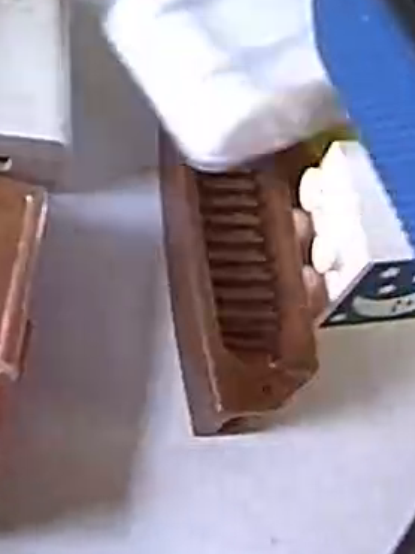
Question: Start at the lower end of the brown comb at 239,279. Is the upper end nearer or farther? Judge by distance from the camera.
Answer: Farther.

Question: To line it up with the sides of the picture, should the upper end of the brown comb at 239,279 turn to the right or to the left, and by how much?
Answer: Turn it right by 8 degrees.

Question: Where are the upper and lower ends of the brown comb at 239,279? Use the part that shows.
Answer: 215,127 and 258,428

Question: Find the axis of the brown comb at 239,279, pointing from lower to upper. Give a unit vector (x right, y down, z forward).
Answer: [-0.13, -0.88, 0.46]

